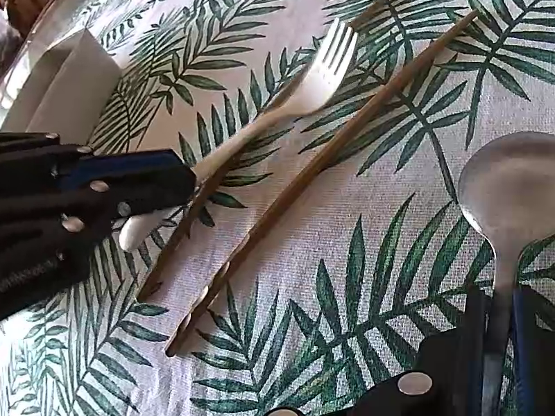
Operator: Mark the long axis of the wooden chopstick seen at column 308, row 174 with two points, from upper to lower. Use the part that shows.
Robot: column 476, row 12 and column 166, row 355
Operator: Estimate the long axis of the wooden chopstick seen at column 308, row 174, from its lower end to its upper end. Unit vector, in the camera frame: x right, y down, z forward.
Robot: (0.67, -0.74, -0.06)
